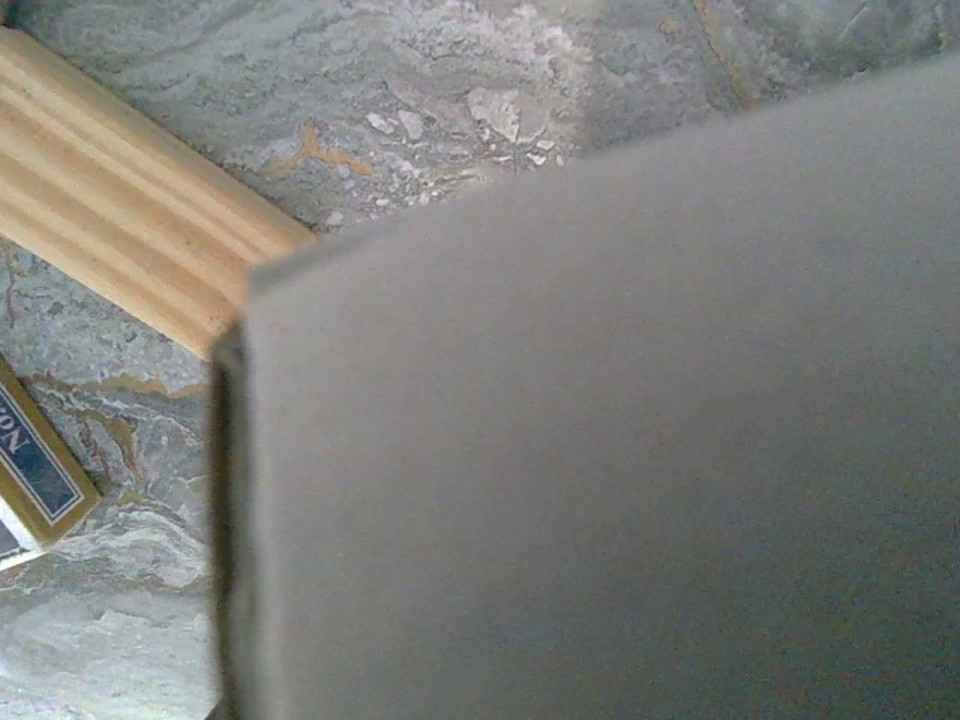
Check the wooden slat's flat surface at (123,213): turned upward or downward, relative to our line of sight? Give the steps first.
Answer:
Normal (right, down, forward): [0.00, 0.34, -0.94]
Result: Downward
